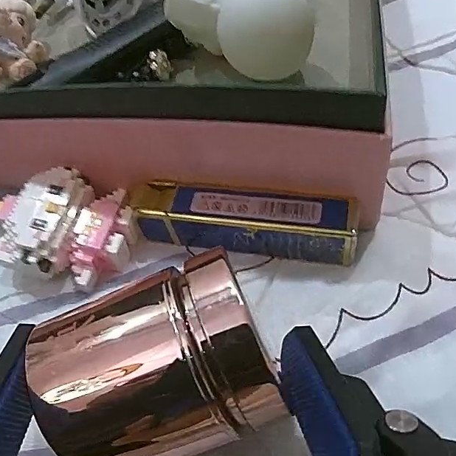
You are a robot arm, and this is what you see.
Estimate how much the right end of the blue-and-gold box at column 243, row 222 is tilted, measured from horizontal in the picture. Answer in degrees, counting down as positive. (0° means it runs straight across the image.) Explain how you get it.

Ends: right column 357, row 233; left column 129, row 211
Result: 5

